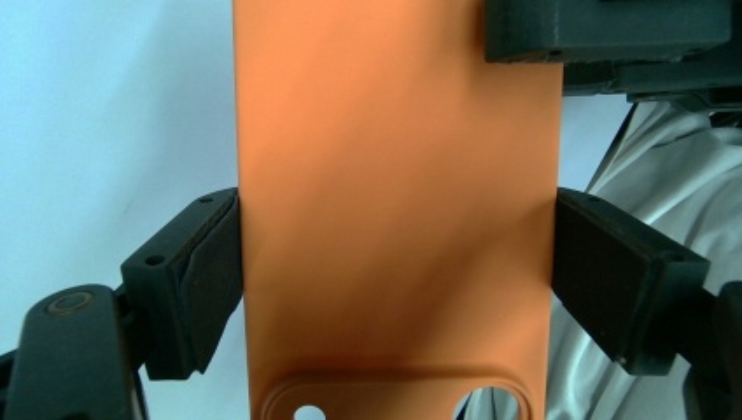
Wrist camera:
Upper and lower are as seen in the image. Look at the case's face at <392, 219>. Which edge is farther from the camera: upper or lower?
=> the lower edge
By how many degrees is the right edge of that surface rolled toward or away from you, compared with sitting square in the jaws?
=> away from me by 1 deg
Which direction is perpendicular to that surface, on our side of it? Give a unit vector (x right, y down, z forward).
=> (0.02, 0.12, -0.99)
